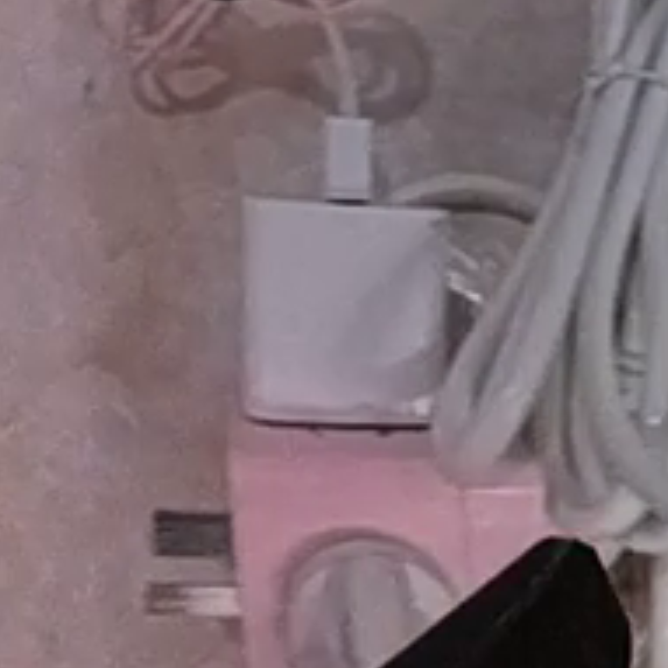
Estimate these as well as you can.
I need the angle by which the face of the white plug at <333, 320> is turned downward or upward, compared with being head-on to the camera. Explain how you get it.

Normal (right, down, forward): x=-0.25, y=-0.11, z=-0.96
Result: upward by 7 degrees

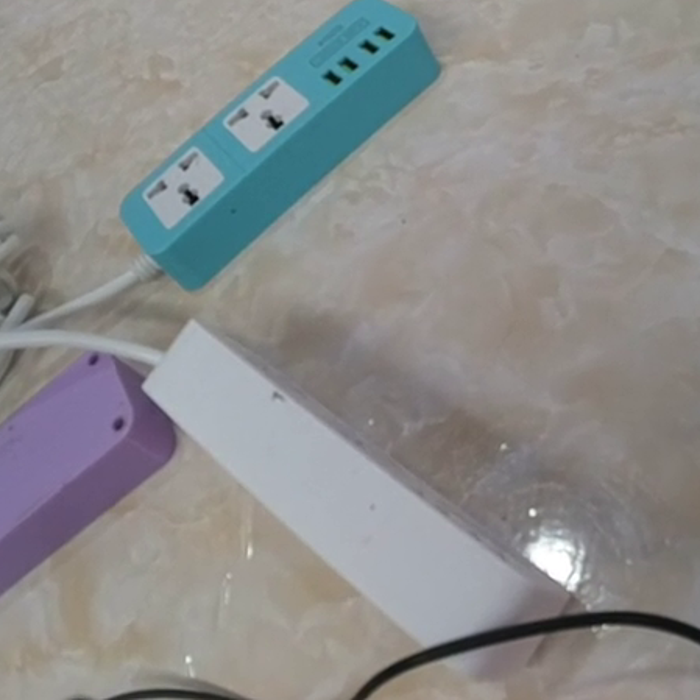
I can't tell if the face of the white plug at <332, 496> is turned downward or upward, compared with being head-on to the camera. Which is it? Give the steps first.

Normal (right, down, forward): x=-0.46, y=-0.35, z=-0.81
Result: upward

